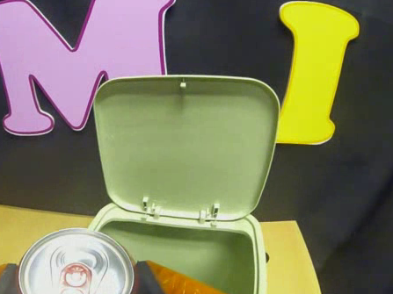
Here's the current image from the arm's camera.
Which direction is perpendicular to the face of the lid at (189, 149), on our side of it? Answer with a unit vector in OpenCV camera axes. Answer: [-0.08, 0.49, -0.87]
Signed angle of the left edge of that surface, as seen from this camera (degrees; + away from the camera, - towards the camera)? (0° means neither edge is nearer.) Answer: 7
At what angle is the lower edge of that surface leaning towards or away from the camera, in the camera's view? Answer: 30° away from the camera.
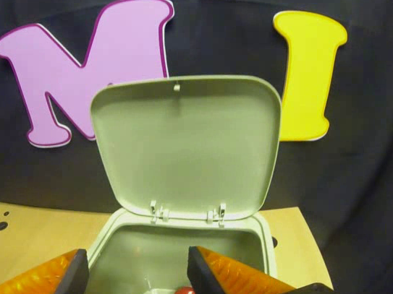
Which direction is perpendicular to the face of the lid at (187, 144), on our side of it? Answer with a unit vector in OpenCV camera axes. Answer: [-0.08, 0.50, -0.86]
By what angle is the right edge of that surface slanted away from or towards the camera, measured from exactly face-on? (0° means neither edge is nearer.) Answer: 8° towards the camera.
